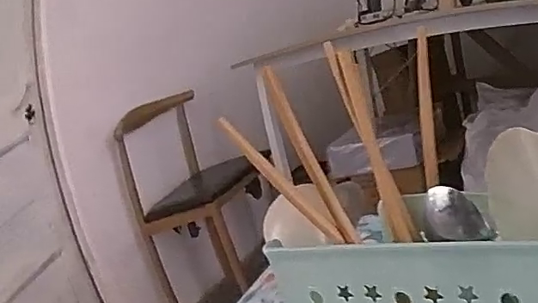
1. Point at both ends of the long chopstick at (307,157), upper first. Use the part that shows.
(264,67) and (356,244)
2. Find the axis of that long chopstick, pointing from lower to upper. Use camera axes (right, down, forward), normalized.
(-0.51, -0.85, 0.13)
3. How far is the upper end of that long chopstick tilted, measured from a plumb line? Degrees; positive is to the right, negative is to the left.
-15
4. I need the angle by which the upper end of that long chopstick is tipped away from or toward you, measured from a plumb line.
Away from me by 17 degrees
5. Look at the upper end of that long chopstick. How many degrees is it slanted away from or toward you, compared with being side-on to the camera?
Away from me by 5 degrees
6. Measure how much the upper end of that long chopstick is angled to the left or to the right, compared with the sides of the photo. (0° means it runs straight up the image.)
To the left by 27 degrees
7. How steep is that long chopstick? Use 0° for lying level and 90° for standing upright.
68 degrees
